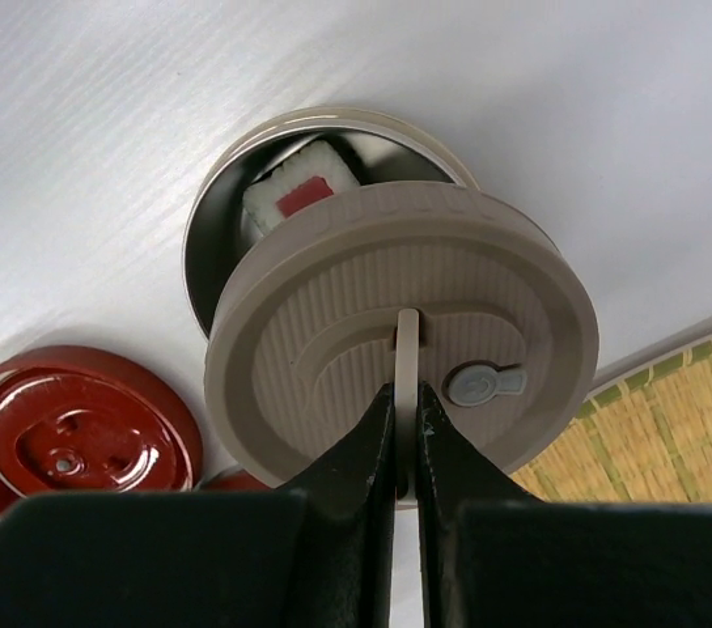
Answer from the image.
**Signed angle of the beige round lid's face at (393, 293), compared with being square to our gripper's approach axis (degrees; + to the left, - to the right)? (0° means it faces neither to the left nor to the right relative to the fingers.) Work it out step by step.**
Normal (right, down, forward): x=-0.01, y=0.53, z=-0.85
Fingers: x=0.07, y=-0.76, z=0.65
Result: -5

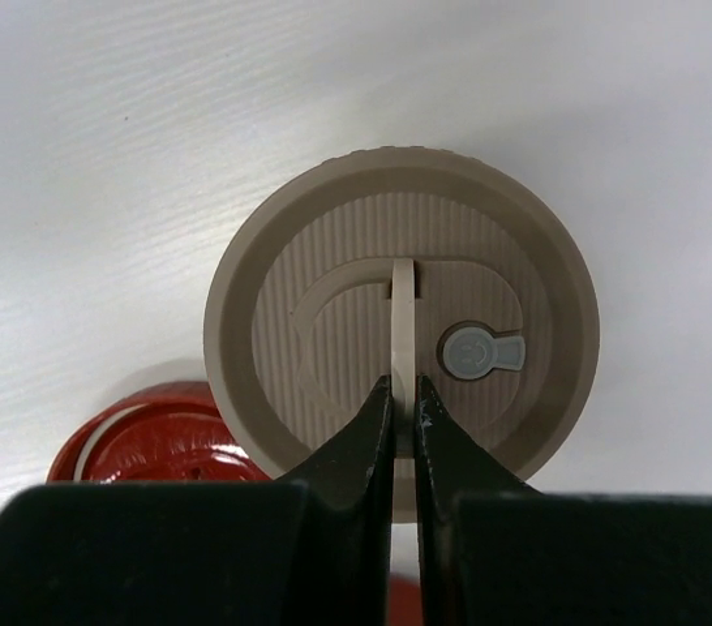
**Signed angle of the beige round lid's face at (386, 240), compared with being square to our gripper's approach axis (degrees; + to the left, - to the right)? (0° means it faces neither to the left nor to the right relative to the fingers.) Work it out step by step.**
Normal (right, down, forward): x=-0.17, y=0.17, z=-0.97
Fingers: x=0.07, y=-0.76, z=0.65
Result: 5

